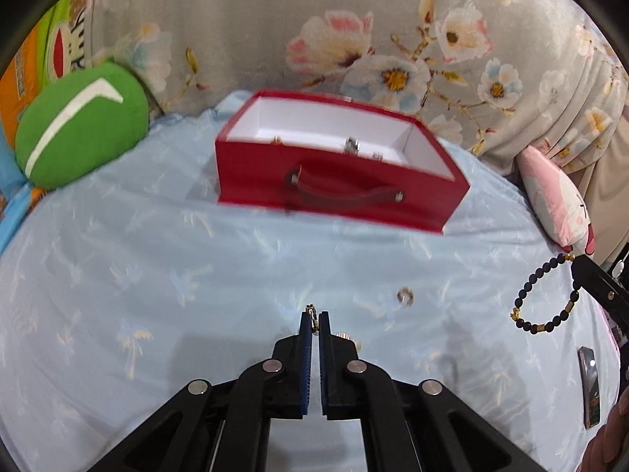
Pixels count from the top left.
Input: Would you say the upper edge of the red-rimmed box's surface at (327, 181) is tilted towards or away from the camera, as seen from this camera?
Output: Towards the camera.
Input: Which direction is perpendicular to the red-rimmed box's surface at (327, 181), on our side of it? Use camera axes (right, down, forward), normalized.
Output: [-0.03, 0.73, -0.68]
